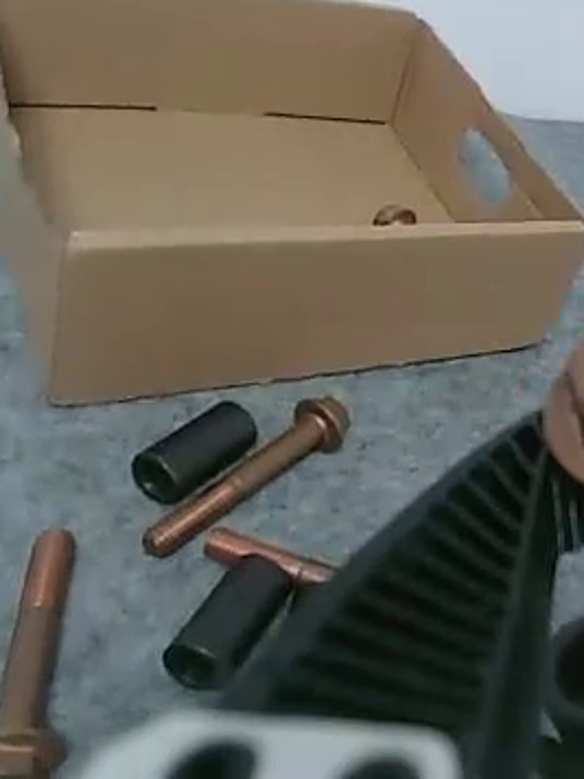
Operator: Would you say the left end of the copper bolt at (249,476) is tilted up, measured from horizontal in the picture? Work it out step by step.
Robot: Ends: left (146,552); right (344,407)
Result: No.
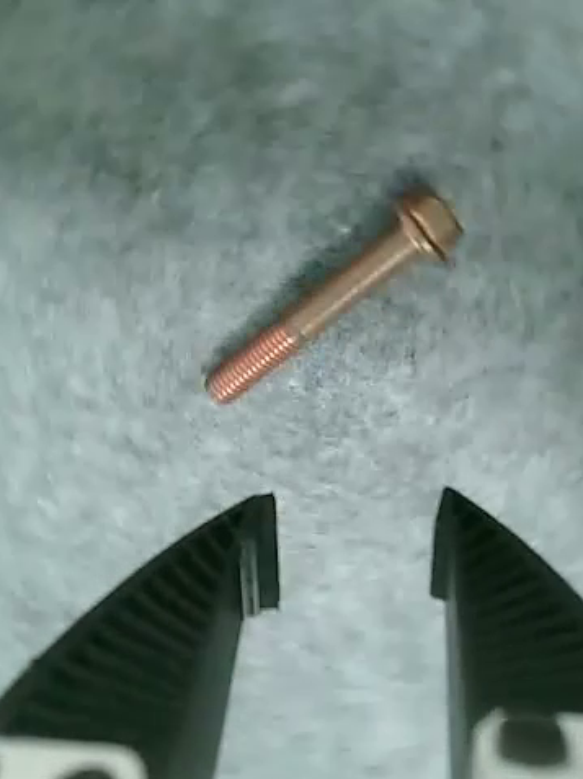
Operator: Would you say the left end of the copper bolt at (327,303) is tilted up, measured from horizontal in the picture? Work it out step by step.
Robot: Ends: left (211,396); right (448,206)
Result: No.
